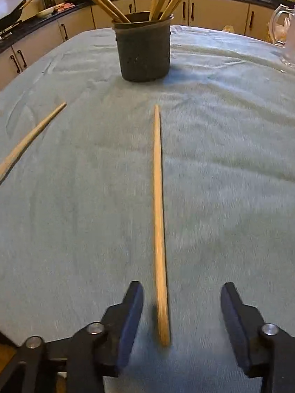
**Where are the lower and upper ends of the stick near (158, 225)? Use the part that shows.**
(164, 346) and (157, 104)

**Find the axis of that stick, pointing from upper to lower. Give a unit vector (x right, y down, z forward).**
[0.00, 0.85, -0.52]

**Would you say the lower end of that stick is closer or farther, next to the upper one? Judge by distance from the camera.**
closer

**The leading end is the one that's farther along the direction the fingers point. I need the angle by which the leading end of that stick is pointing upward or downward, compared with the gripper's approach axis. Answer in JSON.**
{"direction": "up", "degrees": 53}

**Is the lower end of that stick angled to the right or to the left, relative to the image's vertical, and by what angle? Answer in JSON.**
{"direction": "right", "degrees": 2}

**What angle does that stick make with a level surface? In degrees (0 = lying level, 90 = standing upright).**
1 degree

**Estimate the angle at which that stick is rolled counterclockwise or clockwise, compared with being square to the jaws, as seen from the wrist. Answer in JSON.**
{"direction": "CCW", "degrees": 5}

